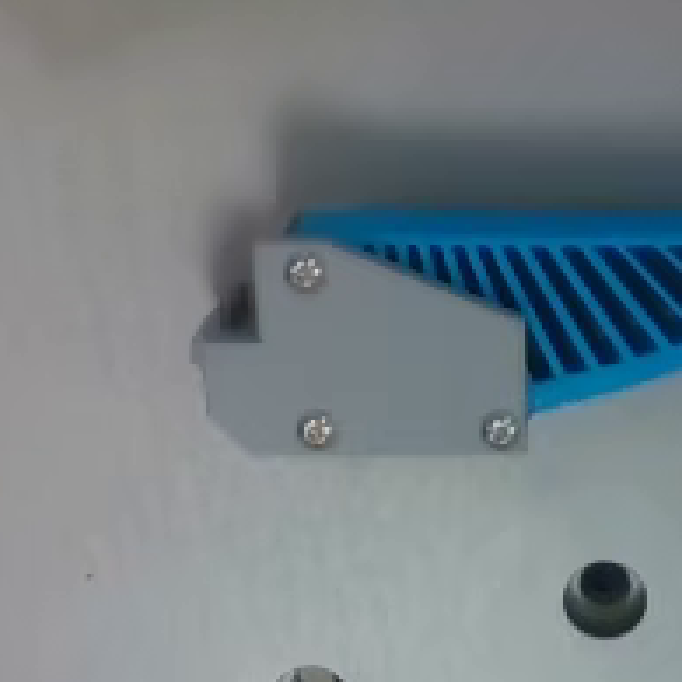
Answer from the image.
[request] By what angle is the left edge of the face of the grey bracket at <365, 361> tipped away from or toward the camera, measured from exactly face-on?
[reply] Away from the camera by 4 deg.
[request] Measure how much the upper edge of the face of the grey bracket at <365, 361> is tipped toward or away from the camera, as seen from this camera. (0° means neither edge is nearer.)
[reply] Toward the camera by 14 deg.
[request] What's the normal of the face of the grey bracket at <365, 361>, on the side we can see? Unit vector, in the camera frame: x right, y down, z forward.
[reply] x=-0.08, y=0.23, z=-0.97
